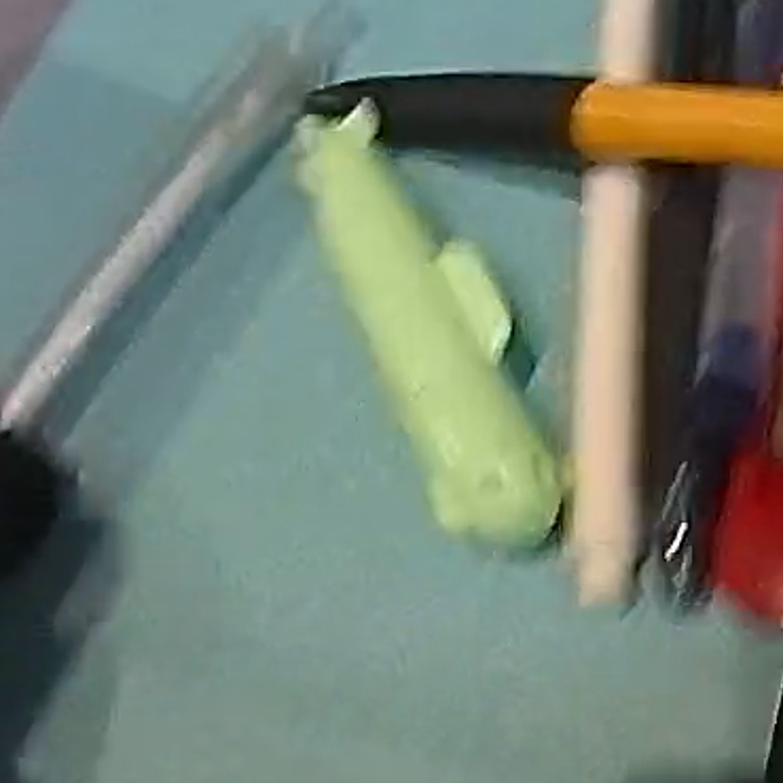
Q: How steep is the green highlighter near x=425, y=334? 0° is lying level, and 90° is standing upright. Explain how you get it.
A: Ends: upper x=320, y=111; lower x=540, y=553
Axis, lower to upper (right, down, forward): x=-0.36, y=-0.73, z=0.58
Up: x=-0.38, y=-0.45, z=-0.81
Result: 0°
